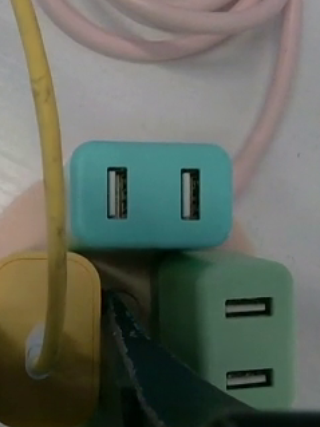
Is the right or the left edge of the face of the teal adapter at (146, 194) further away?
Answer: Right
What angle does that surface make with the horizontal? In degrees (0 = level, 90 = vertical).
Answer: 1°
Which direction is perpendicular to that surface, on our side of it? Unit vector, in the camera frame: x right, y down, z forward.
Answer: (0.24, 0.02, -0.97)
